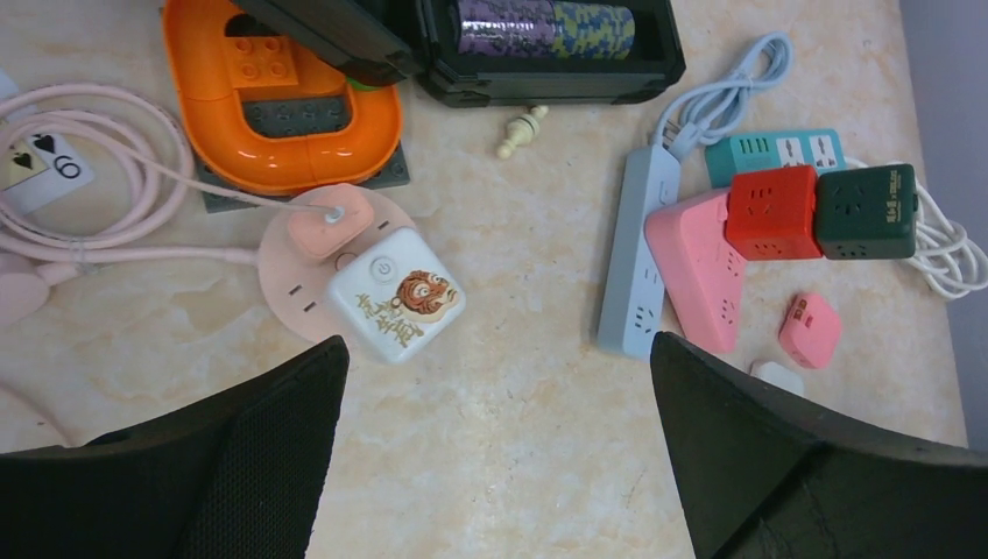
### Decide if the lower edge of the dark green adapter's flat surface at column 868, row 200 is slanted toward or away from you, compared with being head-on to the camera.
toward

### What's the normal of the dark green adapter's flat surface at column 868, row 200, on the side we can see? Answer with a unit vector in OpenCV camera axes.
[-0.63, -0.29, -0.72]

